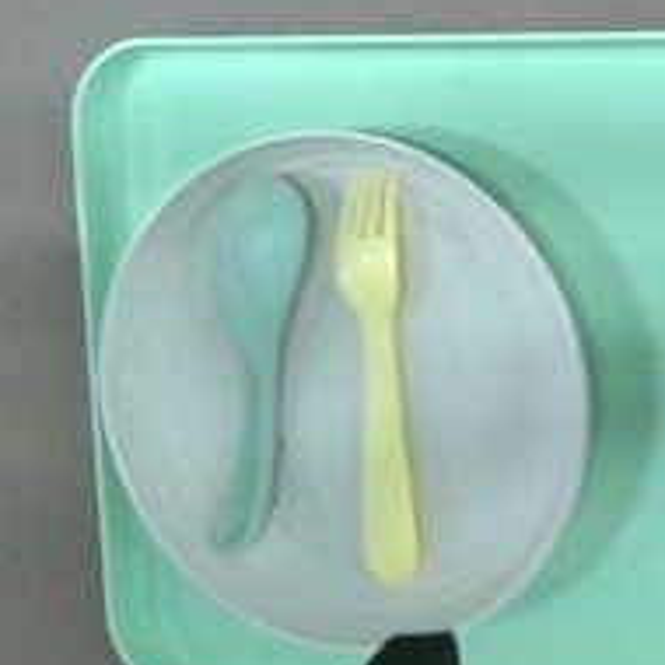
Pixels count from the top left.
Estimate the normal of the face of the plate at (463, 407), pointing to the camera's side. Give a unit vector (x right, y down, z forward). [-0.51, 0.20, -0.84]
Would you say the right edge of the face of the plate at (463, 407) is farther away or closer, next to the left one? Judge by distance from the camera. closer
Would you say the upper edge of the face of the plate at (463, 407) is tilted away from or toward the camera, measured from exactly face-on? toward the camera
